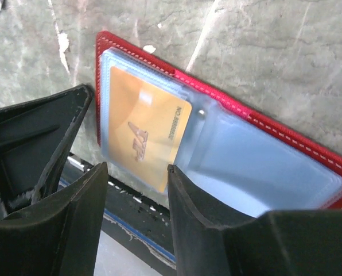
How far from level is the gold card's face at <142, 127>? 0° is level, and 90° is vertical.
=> 2°
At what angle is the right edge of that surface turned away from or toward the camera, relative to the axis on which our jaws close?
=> 37° toward
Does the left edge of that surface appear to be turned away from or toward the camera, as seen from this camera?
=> away
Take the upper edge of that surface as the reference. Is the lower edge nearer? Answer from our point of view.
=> nope
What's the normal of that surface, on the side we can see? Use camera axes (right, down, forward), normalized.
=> x=-0.54, y=0.49, z=-0.69
